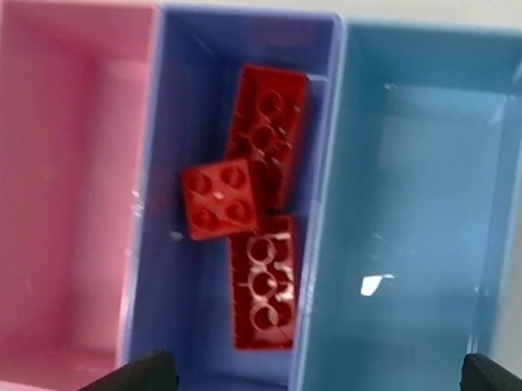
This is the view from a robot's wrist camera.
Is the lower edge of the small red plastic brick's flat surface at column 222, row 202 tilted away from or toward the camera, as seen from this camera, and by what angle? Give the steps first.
Normal (right, down, forward): [-0.29, -0.11, -0.95]
Result: 6° toward the camera
